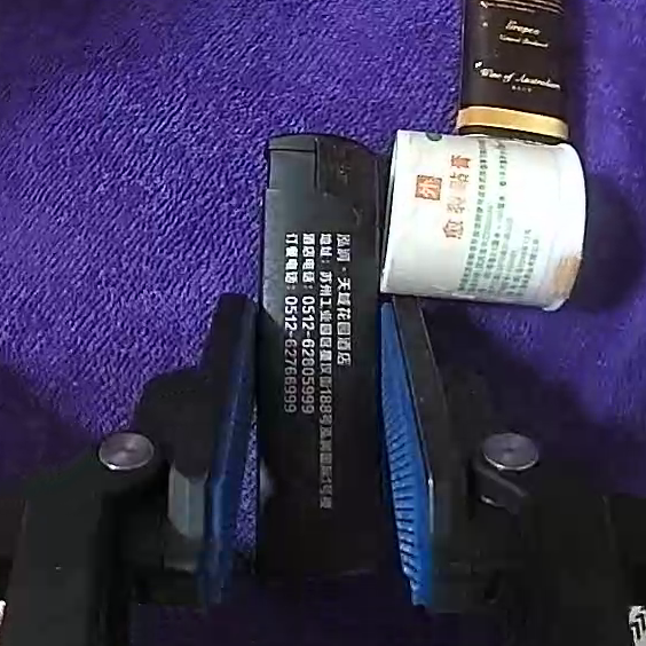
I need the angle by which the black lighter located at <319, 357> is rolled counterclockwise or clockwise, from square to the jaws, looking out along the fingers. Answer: 3 degrees counterclockwise
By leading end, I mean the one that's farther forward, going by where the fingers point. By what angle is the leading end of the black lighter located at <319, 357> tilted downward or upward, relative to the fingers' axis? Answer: 54 degrees upward
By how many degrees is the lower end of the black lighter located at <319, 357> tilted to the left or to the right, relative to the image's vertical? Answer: 2 degrees to the right
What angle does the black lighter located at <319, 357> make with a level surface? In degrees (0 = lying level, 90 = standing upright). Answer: 1 degree
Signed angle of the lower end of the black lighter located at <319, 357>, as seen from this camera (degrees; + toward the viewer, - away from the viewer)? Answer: 4
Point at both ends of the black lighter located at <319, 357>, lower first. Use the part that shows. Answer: <328, 578> and <311, 134>
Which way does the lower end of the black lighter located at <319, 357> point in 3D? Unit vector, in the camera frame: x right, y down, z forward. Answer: x=0.04, y=0.99, z=-0.11
